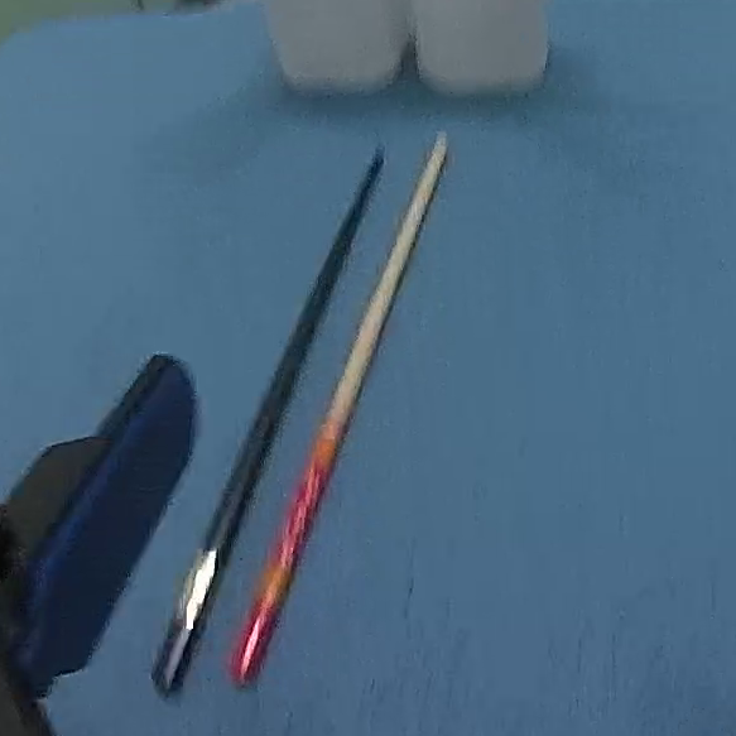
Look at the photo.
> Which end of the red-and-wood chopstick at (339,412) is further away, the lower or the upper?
upper
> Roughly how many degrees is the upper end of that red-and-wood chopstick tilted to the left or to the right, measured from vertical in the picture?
21 degrees right
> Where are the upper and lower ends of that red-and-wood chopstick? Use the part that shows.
(445,135) and (238,684)
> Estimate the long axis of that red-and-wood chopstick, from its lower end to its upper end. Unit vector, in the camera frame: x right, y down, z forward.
(0.28, -0.76, 0.59)
